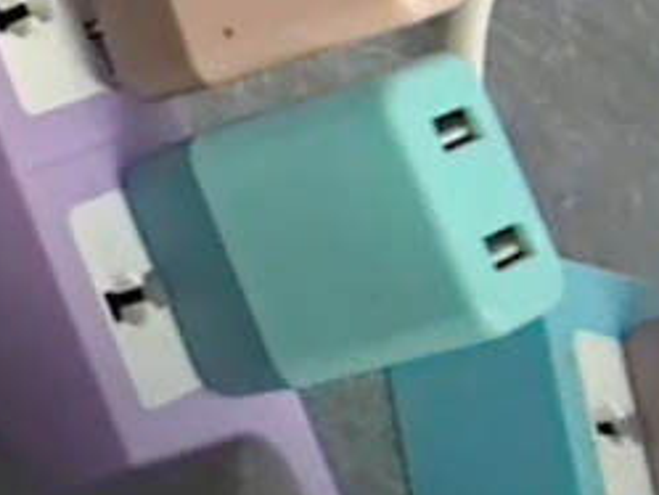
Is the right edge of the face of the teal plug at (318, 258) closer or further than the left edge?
Closer.
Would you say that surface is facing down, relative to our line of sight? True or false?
True.
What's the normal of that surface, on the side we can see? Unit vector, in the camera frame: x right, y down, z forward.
[-0.43, 0.25, -0.87]
